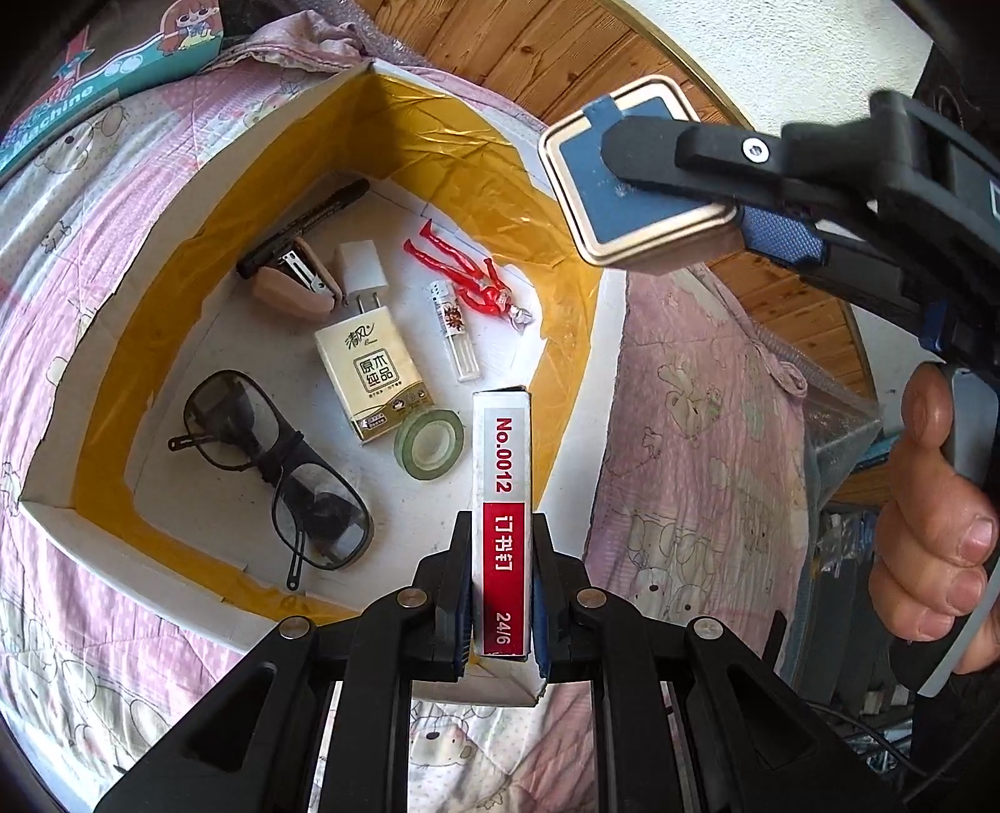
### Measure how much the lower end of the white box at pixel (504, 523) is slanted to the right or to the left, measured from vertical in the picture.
1 degree left.

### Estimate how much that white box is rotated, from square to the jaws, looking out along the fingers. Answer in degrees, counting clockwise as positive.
1

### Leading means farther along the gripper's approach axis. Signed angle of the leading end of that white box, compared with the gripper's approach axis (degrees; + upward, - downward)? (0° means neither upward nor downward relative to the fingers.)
65

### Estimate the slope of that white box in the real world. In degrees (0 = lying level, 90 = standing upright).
4 degrees.

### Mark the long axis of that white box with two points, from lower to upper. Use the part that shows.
(501, 657) and (506, 387)

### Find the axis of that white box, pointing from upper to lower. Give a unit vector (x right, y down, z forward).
(-0.02, 0.98, -0.21)

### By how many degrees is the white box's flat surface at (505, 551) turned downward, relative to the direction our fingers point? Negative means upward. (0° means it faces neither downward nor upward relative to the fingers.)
-25

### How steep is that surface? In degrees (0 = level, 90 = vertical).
32 degrees.

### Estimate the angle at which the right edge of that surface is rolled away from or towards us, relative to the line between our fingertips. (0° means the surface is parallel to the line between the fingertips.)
2 degrees towards.

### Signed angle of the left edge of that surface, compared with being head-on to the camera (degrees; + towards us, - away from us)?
-1

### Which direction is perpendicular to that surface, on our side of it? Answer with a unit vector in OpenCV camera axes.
(-0.03, -0.21, -0.98)

